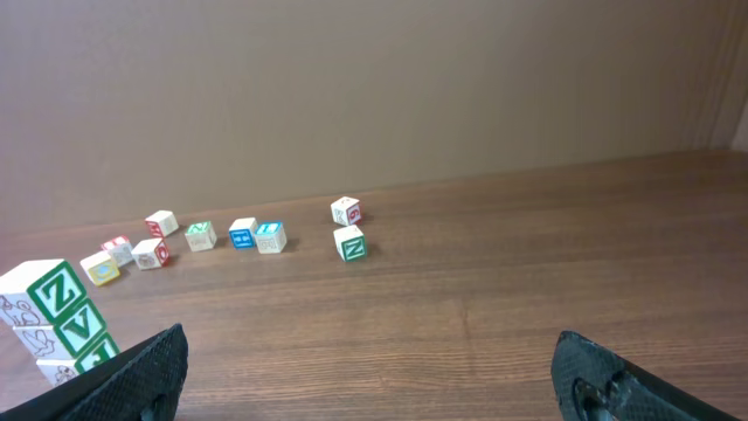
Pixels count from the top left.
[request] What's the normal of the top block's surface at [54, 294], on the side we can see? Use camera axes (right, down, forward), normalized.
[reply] (0.99, -0.04, -0.15)
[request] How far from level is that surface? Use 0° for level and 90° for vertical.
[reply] 89°
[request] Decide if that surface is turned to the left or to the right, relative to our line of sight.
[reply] To the right
